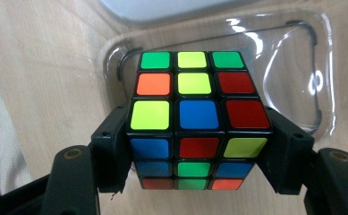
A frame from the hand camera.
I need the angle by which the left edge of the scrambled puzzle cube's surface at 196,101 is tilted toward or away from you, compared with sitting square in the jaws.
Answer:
1° away from me
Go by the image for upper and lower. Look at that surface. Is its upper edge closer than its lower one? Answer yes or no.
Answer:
no
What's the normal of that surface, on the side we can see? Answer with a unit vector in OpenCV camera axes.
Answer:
[0.00, -0.62, -0.79]
